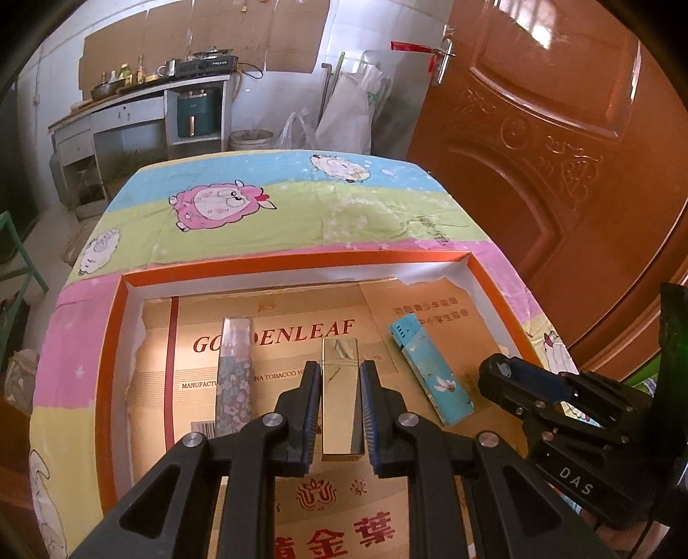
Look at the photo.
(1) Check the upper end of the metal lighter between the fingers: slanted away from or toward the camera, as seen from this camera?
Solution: away from the camera
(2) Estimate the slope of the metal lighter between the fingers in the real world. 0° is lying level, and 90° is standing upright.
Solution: 1°
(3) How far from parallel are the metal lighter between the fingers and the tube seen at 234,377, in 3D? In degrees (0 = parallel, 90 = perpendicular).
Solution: 8°
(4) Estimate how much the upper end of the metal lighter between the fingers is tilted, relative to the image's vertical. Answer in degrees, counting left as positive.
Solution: 1
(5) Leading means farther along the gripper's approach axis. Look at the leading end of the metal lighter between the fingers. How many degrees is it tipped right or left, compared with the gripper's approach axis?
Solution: left by 1°
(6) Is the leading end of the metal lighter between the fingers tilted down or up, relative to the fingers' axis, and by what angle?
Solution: up by 36°
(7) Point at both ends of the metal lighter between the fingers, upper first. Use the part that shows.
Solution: 340,336 and 342,458
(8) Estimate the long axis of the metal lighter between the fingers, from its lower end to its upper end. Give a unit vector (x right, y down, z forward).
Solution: x=-0.02, y=-0.73, z=0.69
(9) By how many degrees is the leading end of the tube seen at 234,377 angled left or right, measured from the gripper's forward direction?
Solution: left by 11°
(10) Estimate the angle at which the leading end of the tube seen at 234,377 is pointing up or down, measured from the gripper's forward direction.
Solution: up by 35°
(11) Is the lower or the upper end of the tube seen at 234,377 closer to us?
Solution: the lower end
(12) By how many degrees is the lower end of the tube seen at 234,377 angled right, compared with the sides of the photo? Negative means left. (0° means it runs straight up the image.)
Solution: -2
